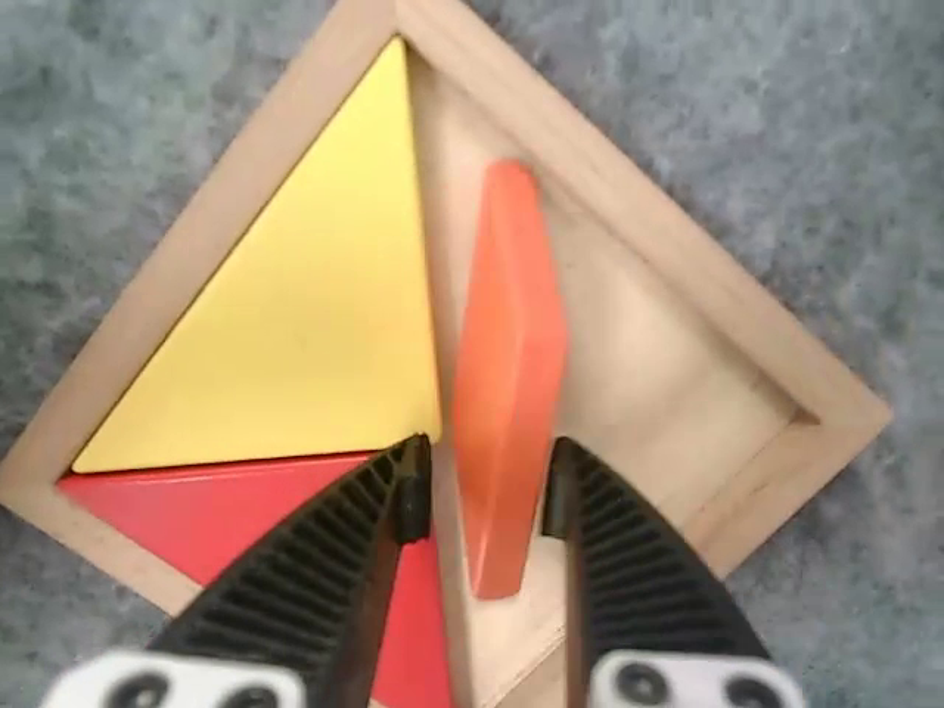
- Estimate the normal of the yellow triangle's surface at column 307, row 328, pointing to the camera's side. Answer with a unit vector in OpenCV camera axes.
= x=-0.01, y=0.26, z=-0.96
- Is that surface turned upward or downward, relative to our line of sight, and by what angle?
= Down by 14 deg.
